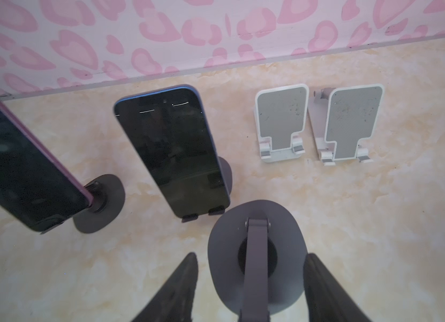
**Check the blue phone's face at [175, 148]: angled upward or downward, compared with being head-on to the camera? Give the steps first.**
Normal (right, down, forward): [0.03, 0.59, -0.81]
Result: Down.

